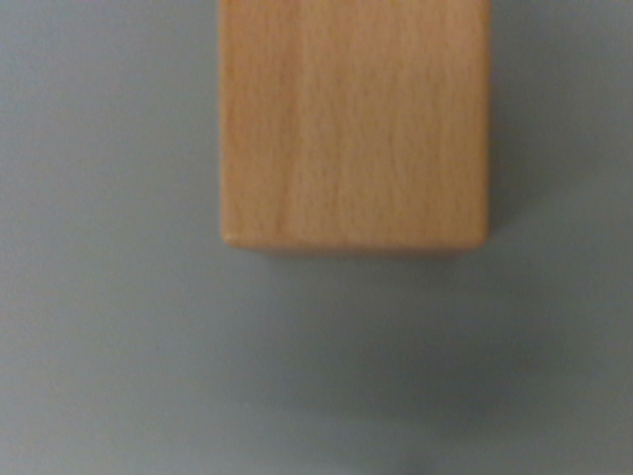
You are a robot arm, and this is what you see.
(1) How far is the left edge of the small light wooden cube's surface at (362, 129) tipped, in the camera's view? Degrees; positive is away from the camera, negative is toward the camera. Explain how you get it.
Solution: Normal (right, down, forward): (-0.08, -0.04, -1.00)
Result: 1
